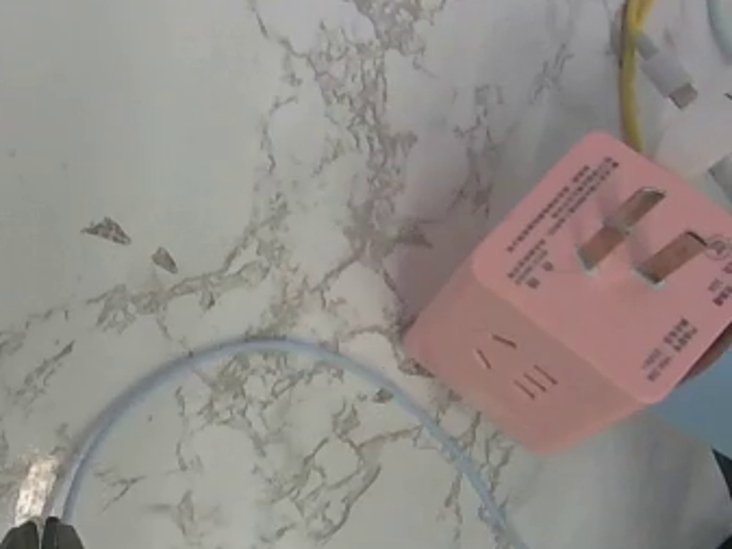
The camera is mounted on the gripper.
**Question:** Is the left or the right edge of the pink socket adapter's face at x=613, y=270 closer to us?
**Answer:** left

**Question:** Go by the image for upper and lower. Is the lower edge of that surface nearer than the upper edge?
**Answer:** yes

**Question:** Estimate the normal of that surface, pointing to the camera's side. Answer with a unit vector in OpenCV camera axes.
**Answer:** x=0.23, y=-0.42, z=-0.88

